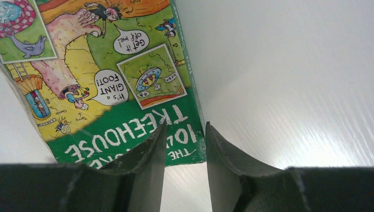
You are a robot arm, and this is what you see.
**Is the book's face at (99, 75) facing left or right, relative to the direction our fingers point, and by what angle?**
Left by 2 deg

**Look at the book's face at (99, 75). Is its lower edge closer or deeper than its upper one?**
Deeper

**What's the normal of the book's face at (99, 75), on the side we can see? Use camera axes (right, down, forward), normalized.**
(-0.03, 0.29, -0.96)

